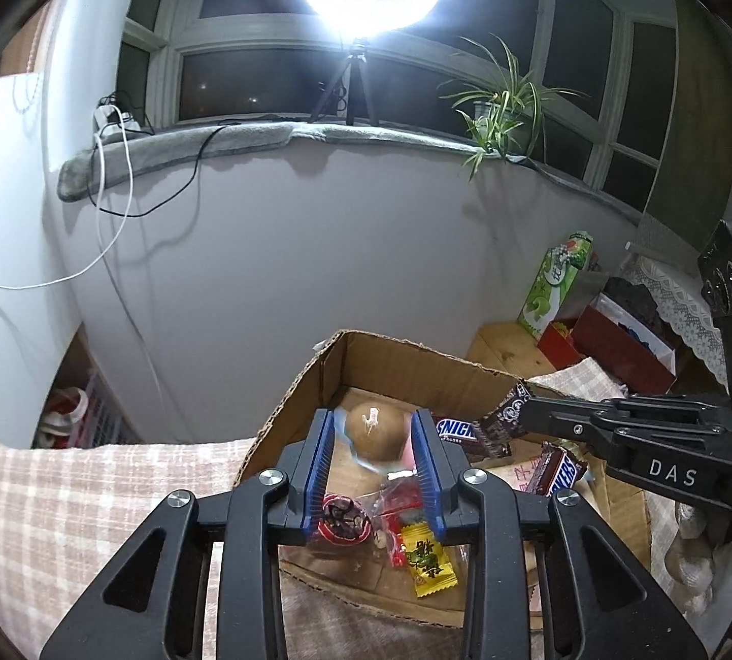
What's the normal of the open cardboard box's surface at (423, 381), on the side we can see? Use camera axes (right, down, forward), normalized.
x=-0.28, y=0.49, z=-0.83
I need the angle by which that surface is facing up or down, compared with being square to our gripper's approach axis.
17 deg down.
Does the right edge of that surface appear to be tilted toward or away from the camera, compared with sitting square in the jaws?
Toward.
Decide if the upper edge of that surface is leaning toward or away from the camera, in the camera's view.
Toward.
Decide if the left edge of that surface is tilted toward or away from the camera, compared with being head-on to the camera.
Away.
